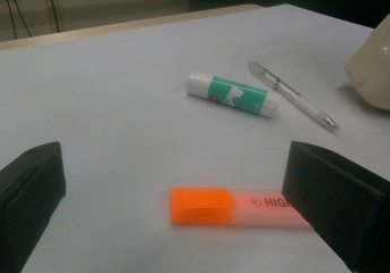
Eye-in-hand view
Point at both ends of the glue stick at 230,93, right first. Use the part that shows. 277,107 and 187,81
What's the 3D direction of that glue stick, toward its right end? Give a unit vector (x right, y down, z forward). [0.92, 0.35, -0.18]
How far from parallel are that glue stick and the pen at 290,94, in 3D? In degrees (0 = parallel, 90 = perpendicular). 43°
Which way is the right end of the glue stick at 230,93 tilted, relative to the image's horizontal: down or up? down
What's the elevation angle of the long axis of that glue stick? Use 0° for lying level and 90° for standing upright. 0°
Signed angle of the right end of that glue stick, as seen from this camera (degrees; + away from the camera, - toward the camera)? -7
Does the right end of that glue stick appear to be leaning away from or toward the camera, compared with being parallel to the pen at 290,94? away
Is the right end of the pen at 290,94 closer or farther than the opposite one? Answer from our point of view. closer
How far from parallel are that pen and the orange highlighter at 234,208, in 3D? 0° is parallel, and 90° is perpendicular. 69°
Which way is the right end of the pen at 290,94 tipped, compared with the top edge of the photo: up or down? down
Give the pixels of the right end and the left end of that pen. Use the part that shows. 338,130 and 248,63
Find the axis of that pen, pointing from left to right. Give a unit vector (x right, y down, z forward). [0.43, 0.65, -0.63]
